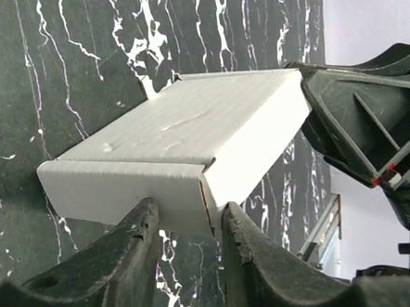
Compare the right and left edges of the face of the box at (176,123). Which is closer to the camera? right
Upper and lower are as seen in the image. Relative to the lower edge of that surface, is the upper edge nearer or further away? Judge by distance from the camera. further away
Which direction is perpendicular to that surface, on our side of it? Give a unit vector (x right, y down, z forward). (-0.19, -0.89, -0.40)
